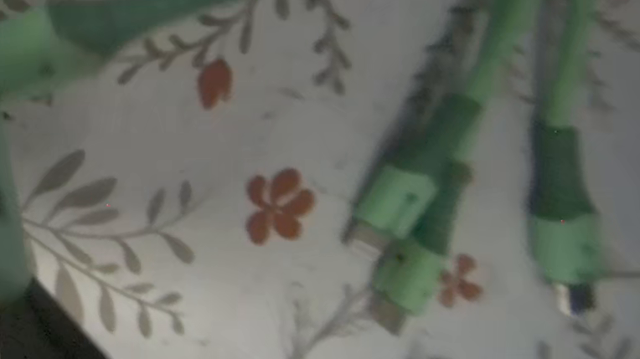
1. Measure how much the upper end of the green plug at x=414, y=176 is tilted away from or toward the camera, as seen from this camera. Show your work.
Ends: upper x=472, y=99; lower x=359, y=249
Axis, lower to upper (right, down, forward): [0.54, -0.84, -0.07]
Result: toward by 1°
